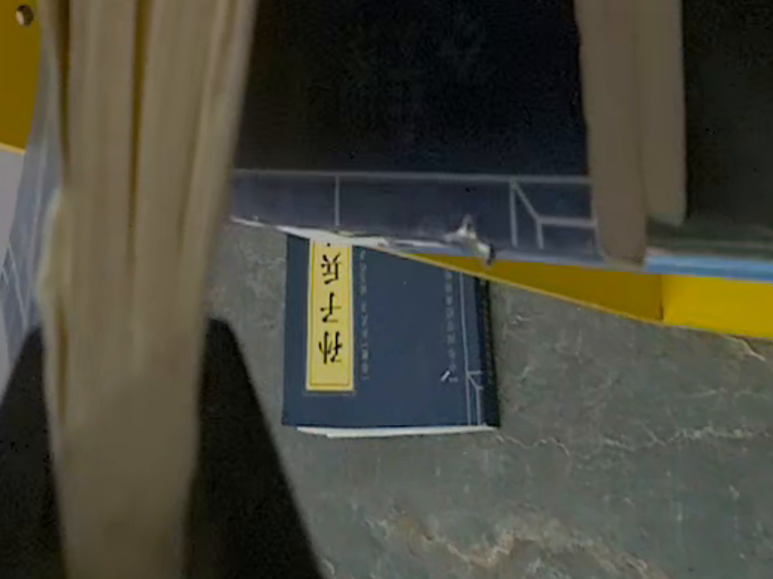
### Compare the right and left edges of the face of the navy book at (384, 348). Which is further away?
Left.

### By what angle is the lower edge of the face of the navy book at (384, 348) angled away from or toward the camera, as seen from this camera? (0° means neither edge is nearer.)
10° toward.

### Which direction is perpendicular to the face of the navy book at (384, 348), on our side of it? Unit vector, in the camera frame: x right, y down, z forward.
x=-0.73, y=-0.14, z=-0.66

